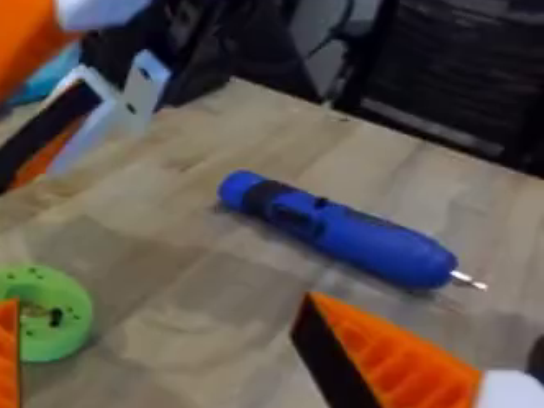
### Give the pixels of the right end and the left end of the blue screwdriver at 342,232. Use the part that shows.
483,292 and 223,180

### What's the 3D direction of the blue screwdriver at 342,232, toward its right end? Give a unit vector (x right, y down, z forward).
x=0.87, y=0.42, z=-0.25

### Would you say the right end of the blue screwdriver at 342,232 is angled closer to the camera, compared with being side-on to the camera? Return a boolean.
True

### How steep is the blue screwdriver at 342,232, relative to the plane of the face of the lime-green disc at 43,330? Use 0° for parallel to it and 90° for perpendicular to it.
2°.

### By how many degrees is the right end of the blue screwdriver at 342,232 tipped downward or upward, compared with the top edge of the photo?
Down by 23°.

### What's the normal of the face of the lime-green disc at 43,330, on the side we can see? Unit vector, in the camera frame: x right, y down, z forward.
x=0.32, y=-0.83, z=-0.45

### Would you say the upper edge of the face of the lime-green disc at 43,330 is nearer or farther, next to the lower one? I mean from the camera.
Farther.

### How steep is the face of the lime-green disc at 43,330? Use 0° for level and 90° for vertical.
2°.

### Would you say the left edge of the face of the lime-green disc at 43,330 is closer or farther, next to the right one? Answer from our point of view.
Closer.

